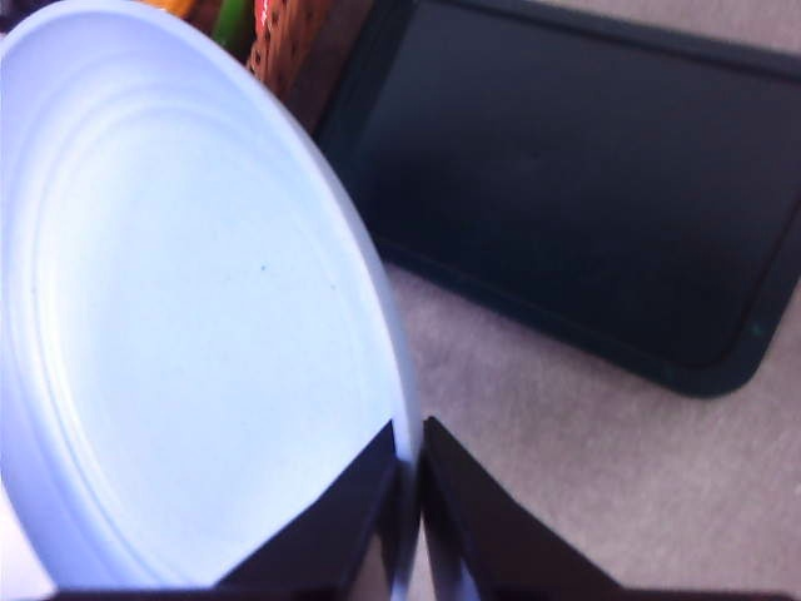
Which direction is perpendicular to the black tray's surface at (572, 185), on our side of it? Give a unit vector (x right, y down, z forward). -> [-0.37, -0.17, -0.91]
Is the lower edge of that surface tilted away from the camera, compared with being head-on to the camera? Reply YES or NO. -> NO
